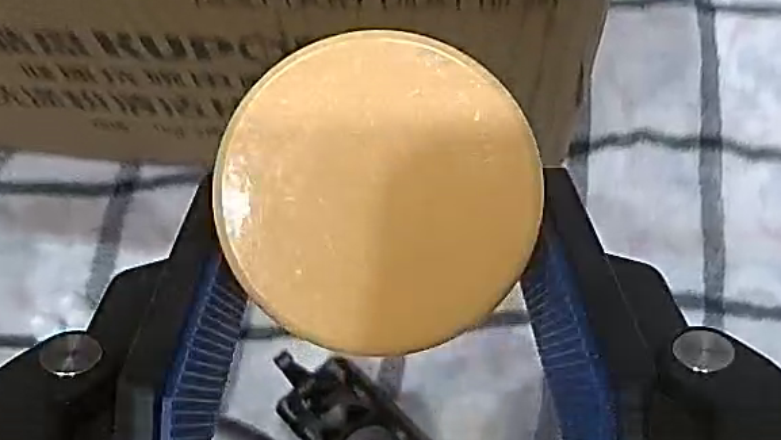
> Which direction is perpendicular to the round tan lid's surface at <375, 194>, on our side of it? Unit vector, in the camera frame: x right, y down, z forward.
(0.05, 0.06, -1.00)
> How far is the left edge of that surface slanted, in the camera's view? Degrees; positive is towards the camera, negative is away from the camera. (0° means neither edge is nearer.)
2
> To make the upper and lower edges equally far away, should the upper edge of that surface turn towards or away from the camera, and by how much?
turn it away from the camera by 1 degree
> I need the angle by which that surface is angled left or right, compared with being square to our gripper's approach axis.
right by 2 degrees
